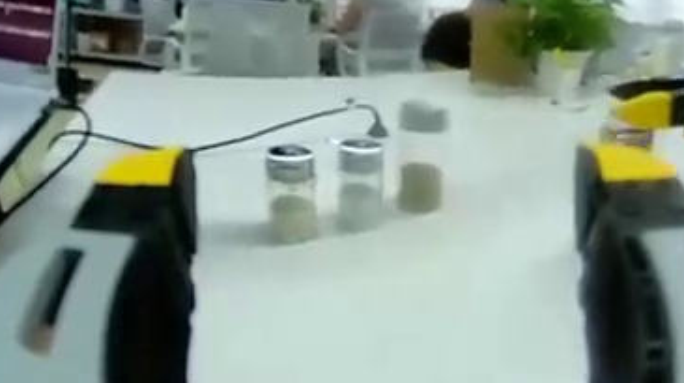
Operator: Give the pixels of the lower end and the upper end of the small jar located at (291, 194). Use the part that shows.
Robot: (296, 243) and (288, 144)
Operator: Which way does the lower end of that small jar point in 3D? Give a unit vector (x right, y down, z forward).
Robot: x=0.02, y=0.91, z=0.41
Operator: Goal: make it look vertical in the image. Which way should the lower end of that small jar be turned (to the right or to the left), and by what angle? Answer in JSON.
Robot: {"turn": "left", "degrees": 5}
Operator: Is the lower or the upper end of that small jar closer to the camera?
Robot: the upper end
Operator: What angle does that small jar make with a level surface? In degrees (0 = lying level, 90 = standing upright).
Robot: 87 degrees
